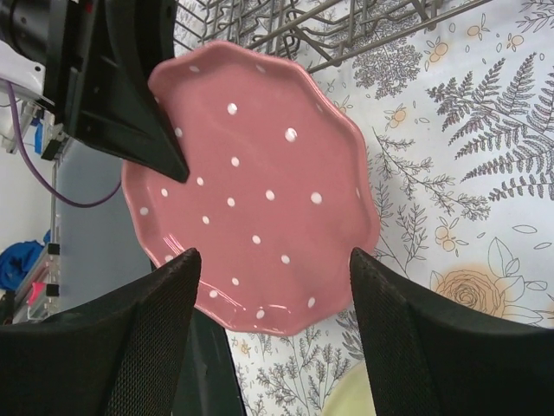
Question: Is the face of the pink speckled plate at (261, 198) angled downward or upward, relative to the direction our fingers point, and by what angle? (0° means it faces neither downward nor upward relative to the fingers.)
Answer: 31 degrees upward

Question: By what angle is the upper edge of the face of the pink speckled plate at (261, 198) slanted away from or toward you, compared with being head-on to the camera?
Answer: 17 degrees toward me

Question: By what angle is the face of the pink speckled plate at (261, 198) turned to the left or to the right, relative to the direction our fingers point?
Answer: 30 degrees to the left

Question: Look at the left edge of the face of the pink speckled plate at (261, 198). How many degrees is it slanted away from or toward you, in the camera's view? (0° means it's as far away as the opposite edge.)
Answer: 31 degrees away from me

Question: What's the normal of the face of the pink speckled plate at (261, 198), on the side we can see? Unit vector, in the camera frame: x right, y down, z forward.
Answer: x=-0.46, y=0.28, z=-0.84

